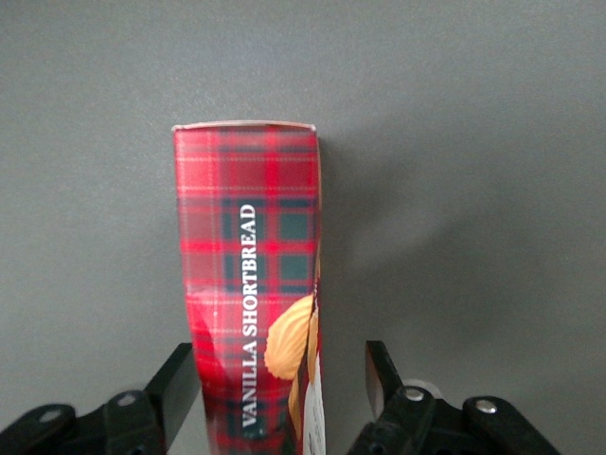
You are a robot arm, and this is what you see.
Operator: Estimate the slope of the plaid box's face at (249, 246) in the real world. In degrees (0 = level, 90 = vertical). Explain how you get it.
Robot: Normal (right, down, forward): x=0.00, y=0.19, z=-0.98
Up: x=-0.02, y=0.19, z=-0.98
Result: 1°.
